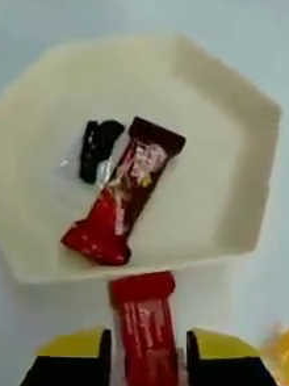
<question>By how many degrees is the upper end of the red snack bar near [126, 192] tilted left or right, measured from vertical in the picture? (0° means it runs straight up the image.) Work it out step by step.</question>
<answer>Ends: upper [162, 125]; lower [90, 259]
Result: right by 28°</answer>
